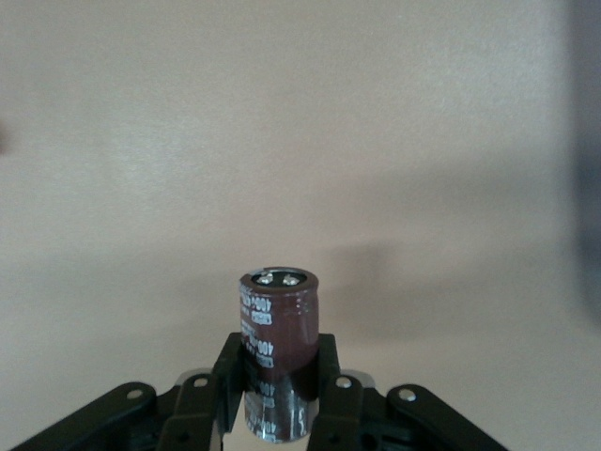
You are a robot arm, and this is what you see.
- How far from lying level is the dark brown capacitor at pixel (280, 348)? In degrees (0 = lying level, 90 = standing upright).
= 3°
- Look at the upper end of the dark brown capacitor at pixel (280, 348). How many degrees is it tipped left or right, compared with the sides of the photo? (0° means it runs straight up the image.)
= left by 3°
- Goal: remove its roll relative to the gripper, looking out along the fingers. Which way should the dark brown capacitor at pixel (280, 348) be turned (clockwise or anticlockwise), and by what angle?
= turn it clockwise by 1°
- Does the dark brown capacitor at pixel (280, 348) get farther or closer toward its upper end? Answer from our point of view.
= closer
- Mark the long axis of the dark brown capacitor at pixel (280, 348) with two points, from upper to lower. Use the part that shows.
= (276, 267) and (284, 442)
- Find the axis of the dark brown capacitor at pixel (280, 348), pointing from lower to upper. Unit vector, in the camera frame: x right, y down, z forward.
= (-0.03, -0.99, -0.11)
